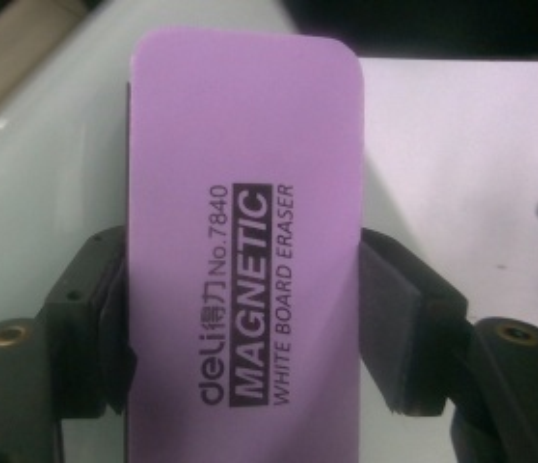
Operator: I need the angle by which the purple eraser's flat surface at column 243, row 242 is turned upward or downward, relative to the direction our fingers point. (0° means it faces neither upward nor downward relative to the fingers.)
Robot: 20 degrees up
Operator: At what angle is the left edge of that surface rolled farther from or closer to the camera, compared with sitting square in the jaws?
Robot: 4 degrees closer
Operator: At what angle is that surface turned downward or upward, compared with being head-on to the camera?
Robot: 1 degree up
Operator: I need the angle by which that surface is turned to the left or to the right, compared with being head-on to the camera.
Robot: 11 degrees right
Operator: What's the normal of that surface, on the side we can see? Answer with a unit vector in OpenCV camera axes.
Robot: x=0.24, y=-0.04, z=-0.97
